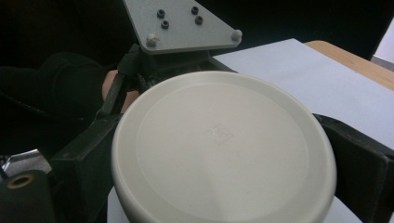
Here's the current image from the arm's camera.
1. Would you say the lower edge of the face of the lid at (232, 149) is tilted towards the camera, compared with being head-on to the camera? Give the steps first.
Normal (right, down, forward): (0.03, -0.65, -0.76)
Result: yep
